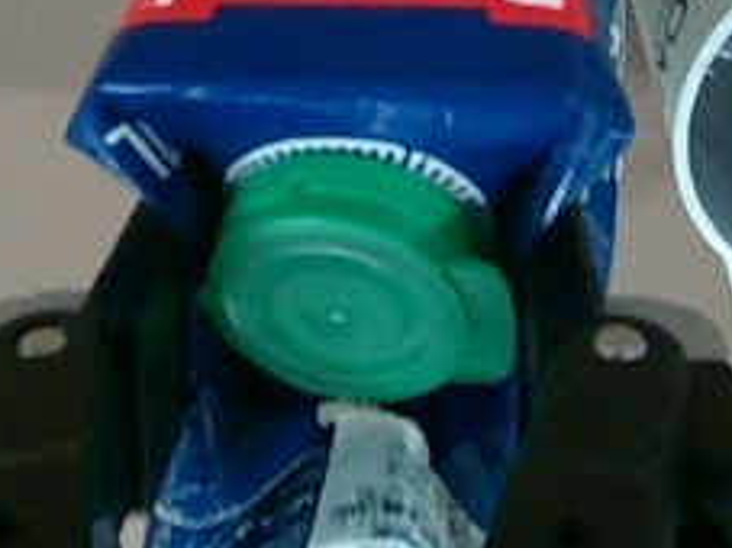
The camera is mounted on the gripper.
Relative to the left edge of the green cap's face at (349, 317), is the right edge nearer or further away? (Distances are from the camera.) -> Nearer.
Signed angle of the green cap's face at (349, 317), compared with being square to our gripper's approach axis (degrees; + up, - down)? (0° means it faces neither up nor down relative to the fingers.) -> -20
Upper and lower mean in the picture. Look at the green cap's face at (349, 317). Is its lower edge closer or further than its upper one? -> Further.
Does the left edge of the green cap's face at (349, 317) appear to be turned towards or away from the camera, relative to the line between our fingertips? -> Away from the camera.
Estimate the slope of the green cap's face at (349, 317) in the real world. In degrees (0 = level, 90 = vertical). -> 11°.
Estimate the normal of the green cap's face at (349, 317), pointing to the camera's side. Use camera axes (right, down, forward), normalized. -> [-0.18, 0.70, -0.69]
